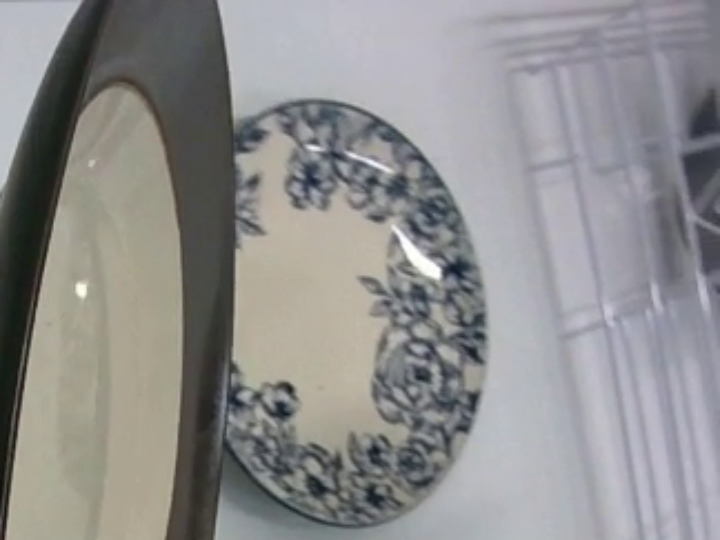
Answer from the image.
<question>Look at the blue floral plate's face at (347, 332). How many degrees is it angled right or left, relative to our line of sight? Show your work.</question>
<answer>Normal (right, down, forward): x=0.73, y=-0.22, z=-0.64
Result: 48° right</answer>
